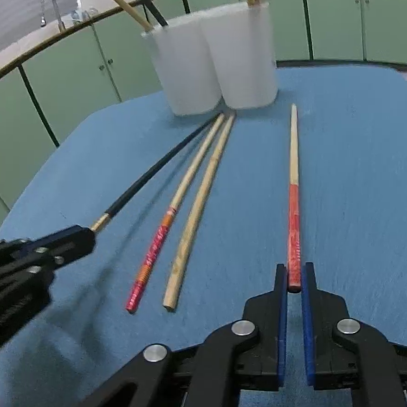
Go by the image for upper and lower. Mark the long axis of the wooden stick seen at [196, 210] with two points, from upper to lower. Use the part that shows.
[233, 113] and [168, 310]
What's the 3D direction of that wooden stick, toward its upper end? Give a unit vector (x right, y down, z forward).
x=0.24, y=-0.71, z=0.67
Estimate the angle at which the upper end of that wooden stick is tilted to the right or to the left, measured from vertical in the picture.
18 degrees right
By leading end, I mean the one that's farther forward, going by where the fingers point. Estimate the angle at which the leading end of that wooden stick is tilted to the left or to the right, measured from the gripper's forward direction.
1 degree right
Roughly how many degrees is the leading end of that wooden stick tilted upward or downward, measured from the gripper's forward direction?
29 degrees up
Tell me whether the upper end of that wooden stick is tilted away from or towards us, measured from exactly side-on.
away
